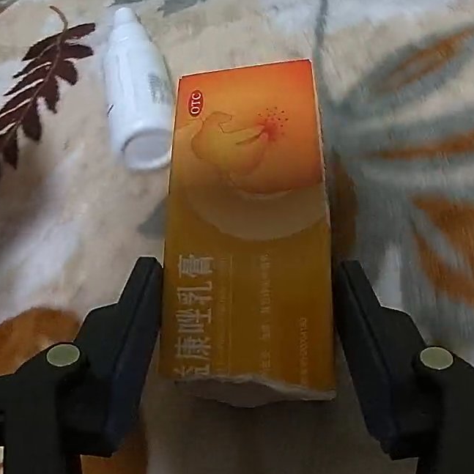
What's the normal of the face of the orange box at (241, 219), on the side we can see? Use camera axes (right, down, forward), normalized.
[-0.22, -0.33, -0.92]

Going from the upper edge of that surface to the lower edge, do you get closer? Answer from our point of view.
yes

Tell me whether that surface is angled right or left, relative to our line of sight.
left

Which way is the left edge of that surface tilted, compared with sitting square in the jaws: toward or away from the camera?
away from the camera

